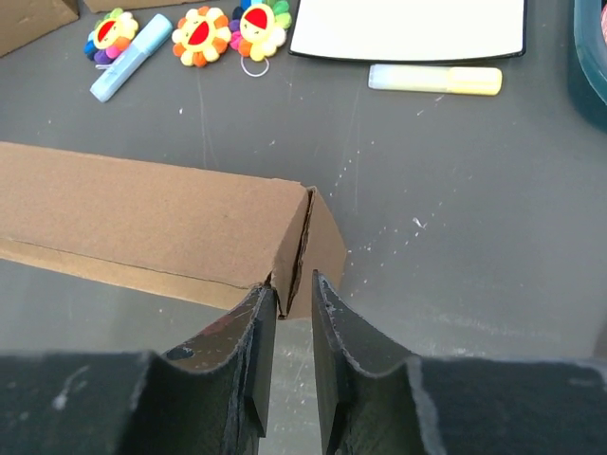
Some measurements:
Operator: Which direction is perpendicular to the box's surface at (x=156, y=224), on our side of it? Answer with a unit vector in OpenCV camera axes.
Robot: (-0.12, -0.53, -0.84)
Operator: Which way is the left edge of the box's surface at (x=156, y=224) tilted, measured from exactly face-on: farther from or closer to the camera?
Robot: Farther
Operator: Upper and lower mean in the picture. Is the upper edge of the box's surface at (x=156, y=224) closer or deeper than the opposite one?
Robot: Deeper
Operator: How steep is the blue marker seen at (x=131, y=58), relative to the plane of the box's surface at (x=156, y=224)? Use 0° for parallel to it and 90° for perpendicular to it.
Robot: 19°
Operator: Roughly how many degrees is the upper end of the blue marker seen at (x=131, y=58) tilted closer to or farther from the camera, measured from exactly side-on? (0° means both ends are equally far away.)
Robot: 0°
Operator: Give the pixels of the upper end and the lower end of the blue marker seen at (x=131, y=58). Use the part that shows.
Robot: (x=167, y=19) and (x=96, y=97)
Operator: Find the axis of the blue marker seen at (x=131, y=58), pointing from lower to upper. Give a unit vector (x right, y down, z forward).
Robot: (0.69, -0.73, -0.02)
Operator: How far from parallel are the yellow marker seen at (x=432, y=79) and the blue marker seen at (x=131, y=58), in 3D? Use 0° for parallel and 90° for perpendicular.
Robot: 57°
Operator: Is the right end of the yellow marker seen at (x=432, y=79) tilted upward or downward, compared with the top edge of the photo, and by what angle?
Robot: Down by 3°
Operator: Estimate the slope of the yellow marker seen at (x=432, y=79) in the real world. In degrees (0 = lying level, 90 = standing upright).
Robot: 3°
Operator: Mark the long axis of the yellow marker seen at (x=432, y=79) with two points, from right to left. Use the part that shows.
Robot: (x=501, y=83) and (x=369, y=76)
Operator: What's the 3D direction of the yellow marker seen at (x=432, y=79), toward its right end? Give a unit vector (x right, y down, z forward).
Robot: (0.95, 0.15, -0.27)
